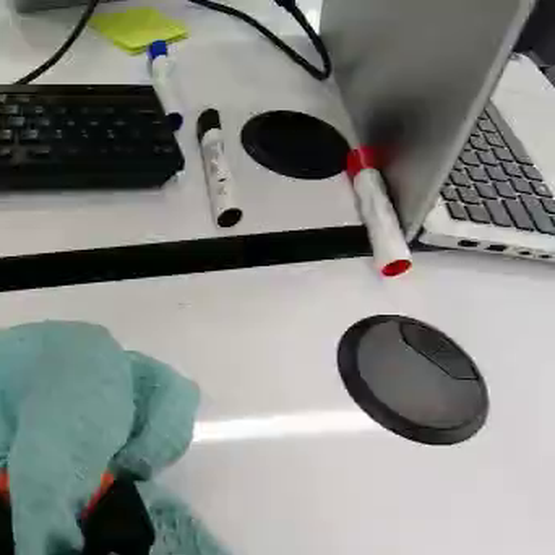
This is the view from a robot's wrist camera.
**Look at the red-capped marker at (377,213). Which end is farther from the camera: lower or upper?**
upper

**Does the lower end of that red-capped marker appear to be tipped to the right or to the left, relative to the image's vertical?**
right

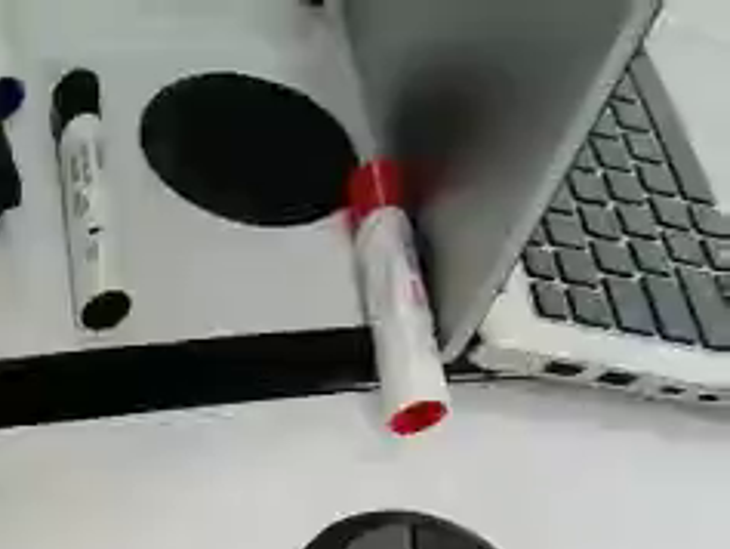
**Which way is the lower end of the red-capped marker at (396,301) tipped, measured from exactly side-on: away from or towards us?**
towards

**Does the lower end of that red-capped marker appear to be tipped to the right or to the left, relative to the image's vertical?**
right

